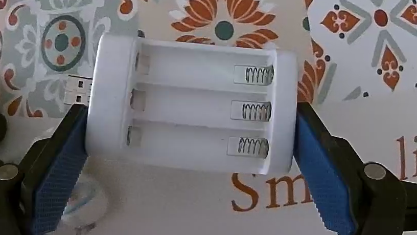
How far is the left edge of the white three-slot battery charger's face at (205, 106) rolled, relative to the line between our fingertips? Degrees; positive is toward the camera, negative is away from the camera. -1
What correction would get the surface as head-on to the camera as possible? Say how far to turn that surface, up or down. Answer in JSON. {"turn": "down", "degrees": 4}
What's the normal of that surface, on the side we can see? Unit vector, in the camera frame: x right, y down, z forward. (0.05, -0.03, -1.00)
